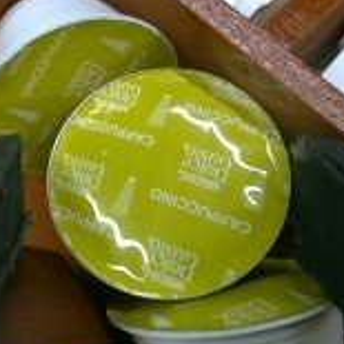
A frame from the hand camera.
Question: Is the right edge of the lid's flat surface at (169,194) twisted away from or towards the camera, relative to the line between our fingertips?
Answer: towards the camera

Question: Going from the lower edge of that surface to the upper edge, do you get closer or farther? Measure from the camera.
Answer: farther

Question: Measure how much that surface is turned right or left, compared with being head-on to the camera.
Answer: 1° left

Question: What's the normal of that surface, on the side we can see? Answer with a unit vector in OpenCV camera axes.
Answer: x=-0.02, y=-0.30, z=-0.95

